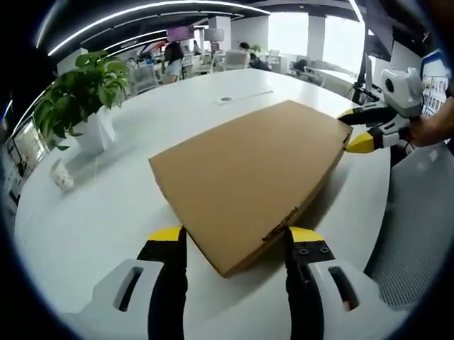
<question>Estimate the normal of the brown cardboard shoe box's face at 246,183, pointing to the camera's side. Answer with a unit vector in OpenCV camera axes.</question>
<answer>[-0.07, -0.68, -0.73]</answer>
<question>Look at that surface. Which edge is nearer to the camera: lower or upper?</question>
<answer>the lower edge</answer>
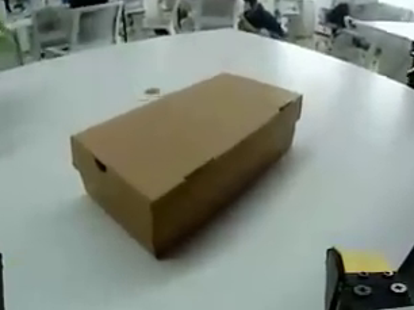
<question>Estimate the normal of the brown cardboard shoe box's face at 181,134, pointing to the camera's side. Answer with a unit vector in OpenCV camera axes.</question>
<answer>[0.02, -0.81, -0.58]</answer>
